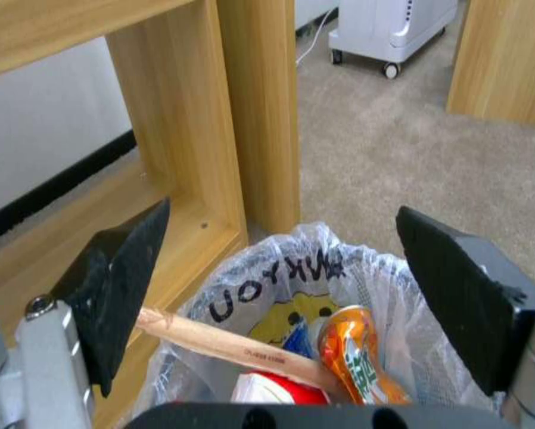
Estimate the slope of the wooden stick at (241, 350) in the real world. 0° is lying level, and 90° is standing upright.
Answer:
29°
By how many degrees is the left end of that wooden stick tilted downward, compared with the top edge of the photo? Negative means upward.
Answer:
-18
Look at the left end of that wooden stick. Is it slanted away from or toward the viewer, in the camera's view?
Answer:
toward the viewer
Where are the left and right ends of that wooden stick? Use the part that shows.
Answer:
(137, 316) and (346, 383)
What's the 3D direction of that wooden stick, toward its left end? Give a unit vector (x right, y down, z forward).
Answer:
[-0.93, -0.30, -0.23]
